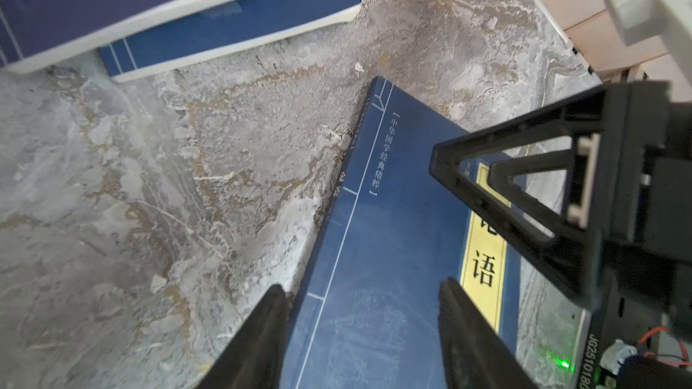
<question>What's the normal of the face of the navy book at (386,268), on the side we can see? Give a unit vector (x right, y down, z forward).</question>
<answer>[0.37, -0.03, -0.93]</answer>
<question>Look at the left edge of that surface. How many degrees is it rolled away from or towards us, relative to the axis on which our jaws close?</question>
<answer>Towards by 25 deg.</answer>
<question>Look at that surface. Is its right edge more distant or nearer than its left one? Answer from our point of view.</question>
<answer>More distant.</answer>
